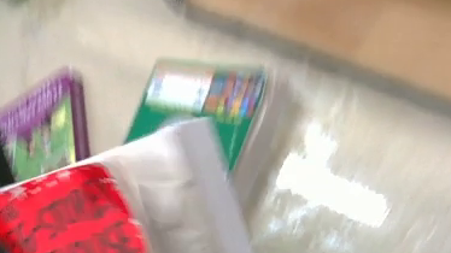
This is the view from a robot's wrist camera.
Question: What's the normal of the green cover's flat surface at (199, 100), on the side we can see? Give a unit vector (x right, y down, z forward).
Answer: x=-0.51, y=-0.40, z=-0.76

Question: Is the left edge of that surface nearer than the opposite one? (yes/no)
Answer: No.

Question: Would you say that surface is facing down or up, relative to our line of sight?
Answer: Up.

